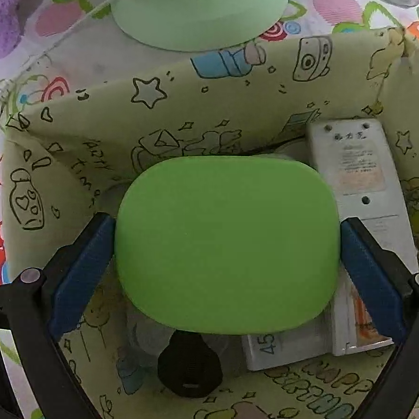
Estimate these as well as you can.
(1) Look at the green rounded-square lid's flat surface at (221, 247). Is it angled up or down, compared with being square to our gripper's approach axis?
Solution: up
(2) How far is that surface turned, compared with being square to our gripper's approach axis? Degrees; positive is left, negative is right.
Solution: 2
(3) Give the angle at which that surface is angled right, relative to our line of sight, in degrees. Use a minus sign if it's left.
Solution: -1
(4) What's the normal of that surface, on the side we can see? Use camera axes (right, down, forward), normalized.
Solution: x=-0.06, y=-0.08, z=-0.99
